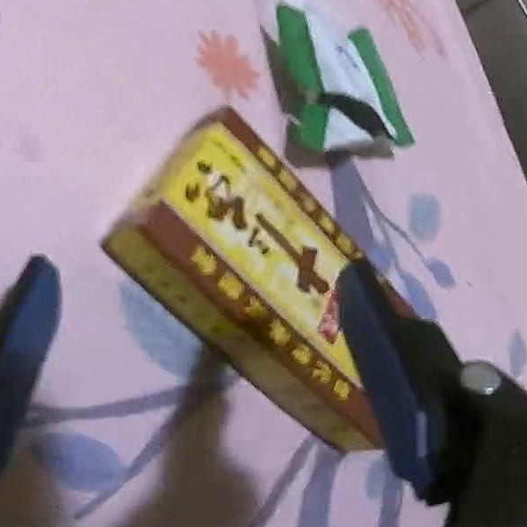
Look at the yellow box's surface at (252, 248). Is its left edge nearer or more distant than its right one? nearer
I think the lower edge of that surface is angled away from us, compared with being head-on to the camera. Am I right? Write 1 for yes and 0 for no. 0
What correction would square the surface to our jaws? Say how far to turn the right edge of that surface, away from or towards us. turn it 33 degrees towards us
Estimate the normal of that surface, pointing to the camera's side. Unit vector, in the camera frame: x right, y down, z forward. (0.65, -0.20, -0.73)
